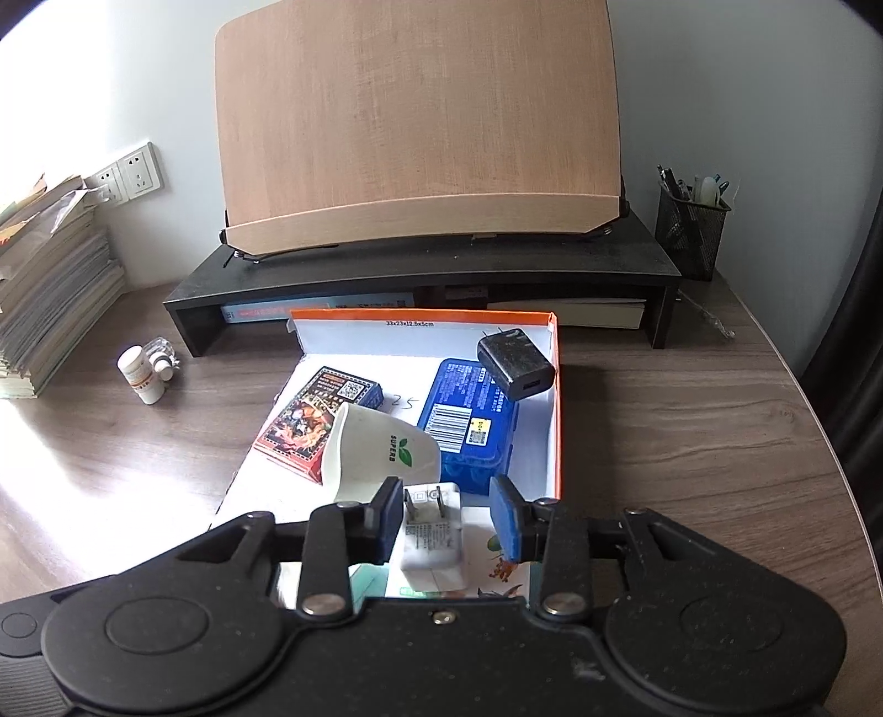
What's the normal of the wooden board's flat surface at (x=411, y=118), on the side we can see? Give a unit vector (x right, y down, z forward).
(-0.13, 0.43, -0.90)
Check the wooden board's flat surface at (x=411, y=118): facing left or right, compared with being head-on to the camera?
left
